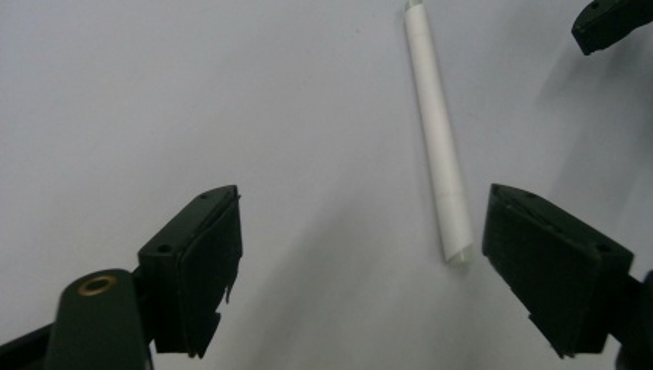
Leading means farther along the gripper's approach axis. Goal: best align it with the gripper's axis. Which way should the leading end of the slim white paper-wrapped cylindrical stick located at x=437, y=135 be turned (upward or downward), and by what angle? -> Turn it downward by 52 degrees.
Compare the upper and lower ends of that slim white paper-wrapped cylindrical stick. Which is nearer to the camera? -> The lower end.
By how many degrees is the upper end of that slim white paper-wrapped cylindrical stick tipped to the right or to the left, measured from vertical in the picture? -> To the left by 11 degrees.
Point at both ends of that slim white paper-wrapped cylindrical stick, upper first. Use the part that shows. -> x=410, y=0 and x=462, y=263
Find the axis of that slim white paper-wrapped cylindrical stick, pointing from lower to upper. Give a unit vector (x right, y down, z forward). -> [-0.05, -0.93, 0.35]
